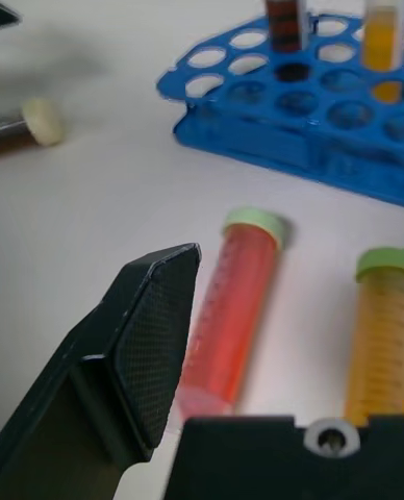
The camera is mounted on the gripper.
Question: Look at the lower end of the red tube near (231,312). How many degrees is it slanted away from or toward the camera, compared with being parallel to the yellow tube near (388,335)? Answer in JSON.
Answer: {"direction": "toward", "degrees": 1}

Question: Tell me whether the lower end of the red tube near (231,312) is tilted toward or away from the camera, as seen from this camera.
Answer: Toward.

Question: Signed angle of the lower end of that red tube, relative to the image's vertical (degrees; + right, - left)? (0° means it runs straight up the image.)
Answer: -18

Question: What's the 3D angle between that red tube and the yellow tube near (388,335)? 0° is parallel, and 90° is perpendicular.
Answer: 1°.

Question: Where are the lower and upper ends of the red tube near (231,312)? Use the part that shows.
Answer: (196,422) and (263,211)

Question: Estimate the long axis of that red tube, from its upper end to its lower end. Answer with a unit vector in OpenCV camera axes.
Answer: [-0.32, 0.84, -0.44]

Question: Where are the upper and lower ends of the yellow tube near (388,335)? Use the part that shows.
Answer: (397,248) and (377,429)

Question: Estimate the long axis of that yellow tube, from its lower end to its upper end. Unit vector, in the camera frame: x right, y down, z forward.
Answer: [0.32, -0.85, 0.43]

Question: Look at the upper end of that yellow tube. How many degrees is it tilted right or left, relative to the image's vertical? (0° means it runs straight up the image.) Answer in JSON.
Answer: {"direction": "right", "degrees": 6}

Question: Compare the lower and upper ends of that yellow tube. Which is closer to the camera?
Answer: Lower.

